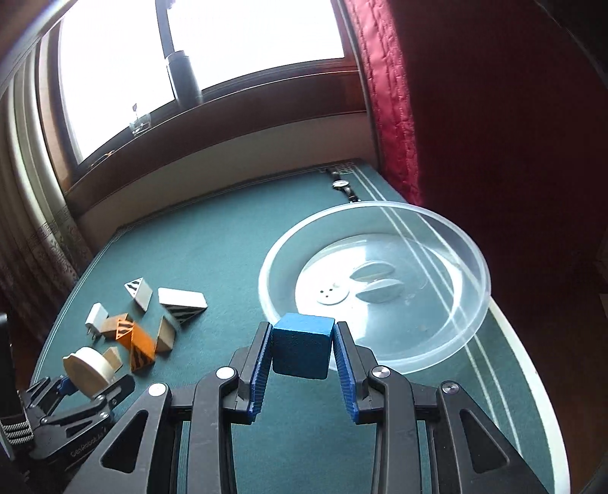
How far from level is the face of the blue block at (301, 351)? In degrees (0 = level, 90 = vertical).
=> 61°
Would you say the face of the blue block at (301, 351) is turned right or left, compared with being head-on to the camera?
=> Left
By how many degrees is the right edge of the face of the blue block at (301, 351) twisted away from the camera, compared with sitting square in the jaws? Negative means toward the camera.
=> -8
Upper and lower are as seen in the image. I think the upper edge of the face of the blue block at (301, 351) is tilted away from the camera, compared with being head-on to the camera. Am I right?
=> Nope
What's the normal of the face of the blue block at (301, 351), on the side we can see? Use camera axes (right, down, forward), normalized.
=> [-0.15, 0.16, -0.97]
